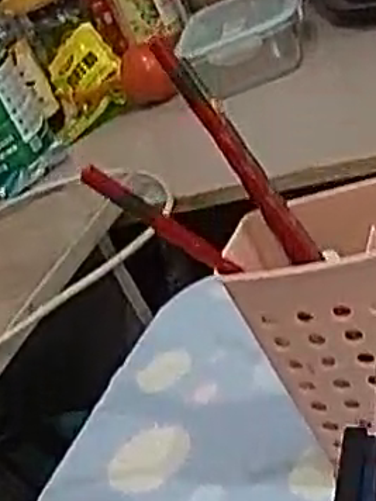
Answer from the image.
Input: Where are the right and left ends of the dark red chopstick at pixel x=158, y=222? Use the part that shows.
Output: x=238, y=275 and x=80, y=168
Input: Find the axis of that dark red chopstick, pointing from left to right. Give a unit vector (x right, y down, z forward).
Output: (0.77, 0.51, 0.38)
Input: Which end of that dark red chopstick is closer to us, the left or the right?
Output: Left.
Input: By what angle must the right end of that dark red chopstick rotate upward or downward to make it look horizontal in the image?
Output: Turn it 34 degrees up.
